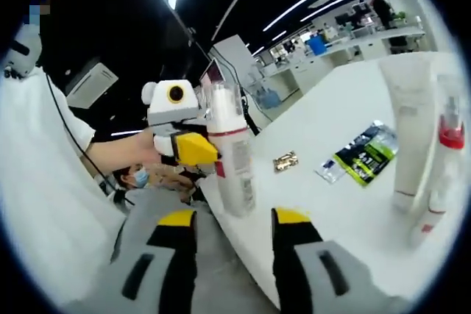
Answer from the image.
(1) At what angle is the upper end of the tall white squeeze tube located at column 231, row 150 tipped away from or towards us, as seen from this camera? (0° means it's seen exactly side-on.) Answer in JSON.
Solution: {"direction": "towards", "degrees": 11}
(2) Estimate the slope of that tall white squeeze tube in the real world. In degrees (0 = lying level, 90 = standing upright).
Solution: 62°.
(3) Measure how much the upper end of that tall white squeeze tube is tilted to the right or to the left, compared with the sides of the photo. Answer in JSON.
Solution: {"direction": "left", "degrees": 8}
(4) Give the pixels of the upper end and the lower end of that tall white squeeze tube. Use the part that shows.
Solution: column 221, row 82 and column 241, row 217
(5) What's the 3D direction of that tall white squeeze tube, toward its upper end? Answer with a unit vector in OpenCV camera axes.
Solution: (-0.14, -0.97, -0.20)
